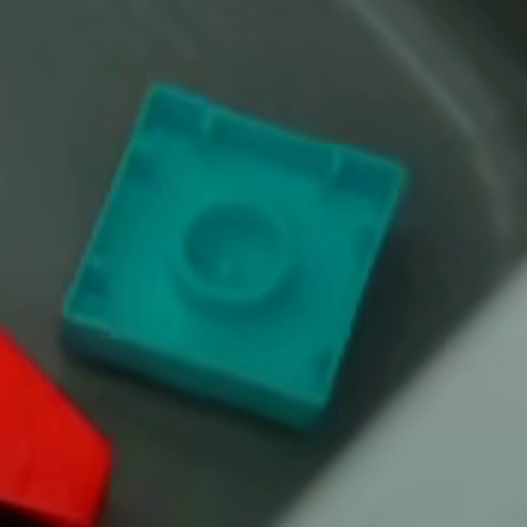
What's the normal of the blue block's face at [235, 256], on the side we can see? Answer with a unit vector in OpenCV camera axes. (0.10, -0.44, -0.89)
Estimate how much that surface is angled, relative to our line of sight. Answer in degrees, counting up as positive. 27
